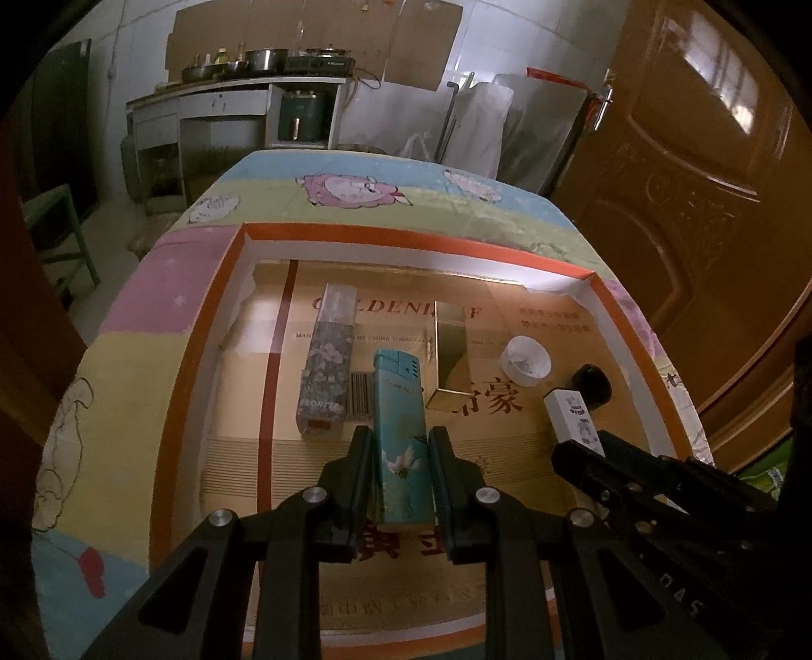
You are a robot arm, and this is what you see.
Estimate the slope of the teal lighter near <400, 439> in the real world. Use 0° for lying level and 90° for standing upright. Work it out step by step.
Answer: Ends: upper <394, 348>; lower <408, 529>
Axis, lower to upper (right, down, forward): x=-0.08, y=-0.73, z=0.68
Up: x=0.22, y=-0.67, z=-0.71
Result: 0°
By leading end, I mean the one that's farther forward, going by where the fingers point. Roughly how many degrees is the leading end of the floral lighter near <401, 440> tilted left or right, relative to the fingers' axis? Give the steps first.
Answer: Ends: upper <394, 348>; lower <409, 532>
Axis, lower to upper (right, down, forward): x=-0.08, y=-0.73, z=0.68
Fingers: x=-0.02, y=-0.19, z=0.98
Result: 5° left
